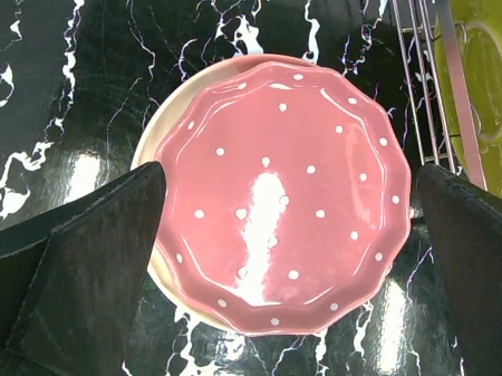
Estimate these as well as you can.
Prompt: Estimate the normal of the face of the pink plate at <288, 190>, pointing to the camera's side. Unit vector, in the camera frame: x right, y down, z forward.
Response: [0.20, 0.09, -0.98]

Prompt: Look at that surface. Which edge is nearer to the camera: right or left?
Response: the left edge

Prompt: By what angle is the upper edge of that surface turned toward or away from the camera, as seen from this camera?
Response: 5° toward the camera

